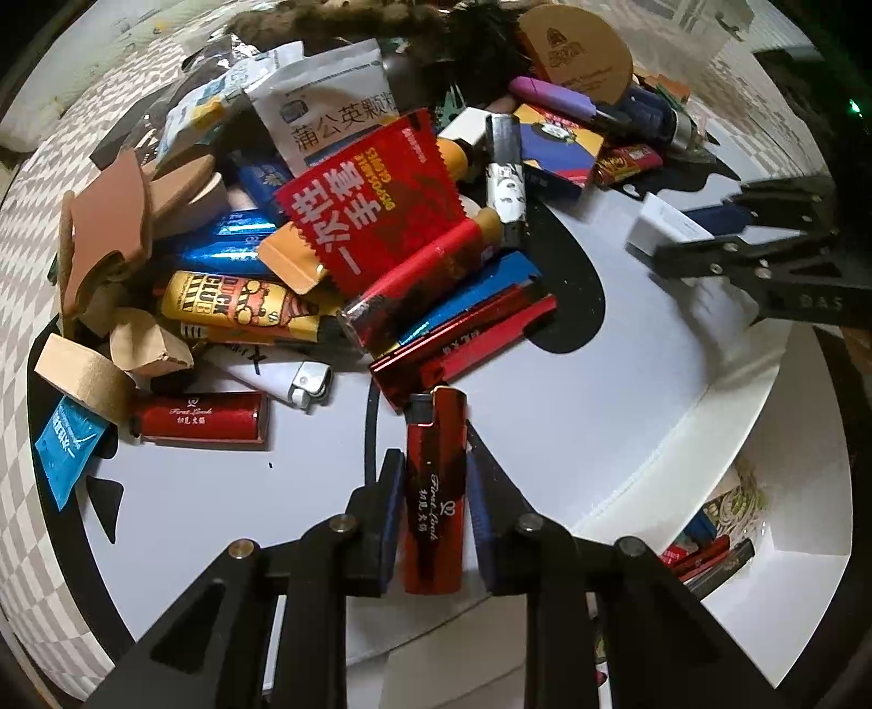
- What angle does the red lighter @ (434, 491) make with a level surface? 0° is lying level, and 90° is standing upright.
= 2°
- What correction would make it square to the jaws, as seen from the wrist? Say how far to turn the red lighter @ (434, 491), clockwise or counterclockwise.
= turn it CCW by 1°
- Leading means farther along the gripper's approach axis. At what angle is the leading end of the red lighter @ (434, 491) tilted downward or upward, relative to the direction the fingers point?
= up by 64°
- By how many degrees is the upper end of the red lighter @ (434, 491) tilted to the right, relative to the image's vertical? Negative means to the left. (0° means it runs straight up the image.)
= 1
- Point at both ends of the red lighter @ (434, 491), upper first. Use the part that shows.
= (437, 385) and (432, 595)
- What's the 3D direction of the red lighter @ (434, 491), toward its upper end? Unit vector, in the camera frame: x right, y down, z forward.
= x=0.02, y=-0.97, z=0.23
